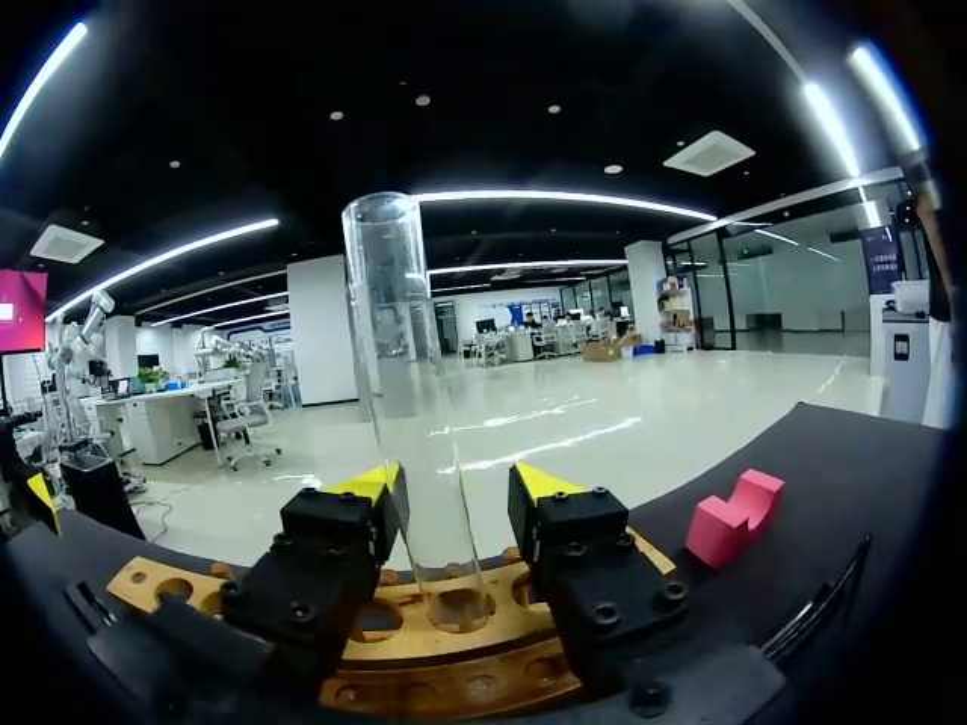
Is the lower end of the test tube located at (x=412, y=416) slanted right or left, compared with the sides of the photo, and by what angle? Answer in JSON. {"direction": "right", "degrees": 12}
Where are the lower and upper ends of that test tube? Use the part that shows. (x=468, y=631) and (x=378, y=193)
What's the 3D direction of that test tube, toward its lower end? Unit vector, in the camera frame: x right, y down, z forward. x=0.18, y=0.98, z=0.03
